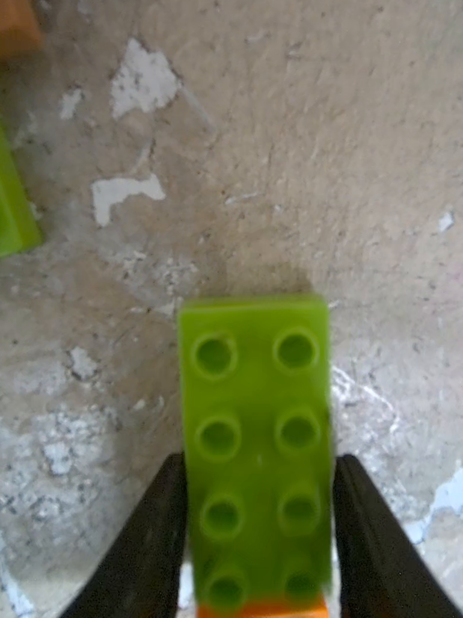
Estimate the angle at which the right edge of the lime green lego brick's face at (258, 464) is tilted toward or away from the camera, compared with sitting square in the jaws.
Away from the camera by 3°.

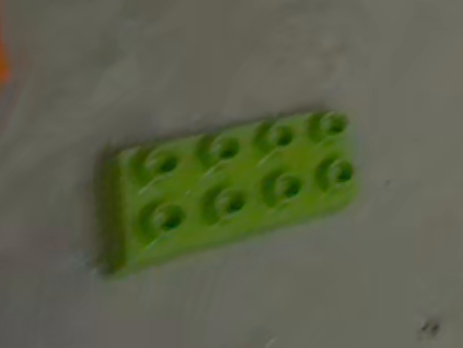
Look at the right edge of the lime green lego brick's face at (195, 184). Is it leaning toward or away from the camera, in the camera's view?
Away from the camera.

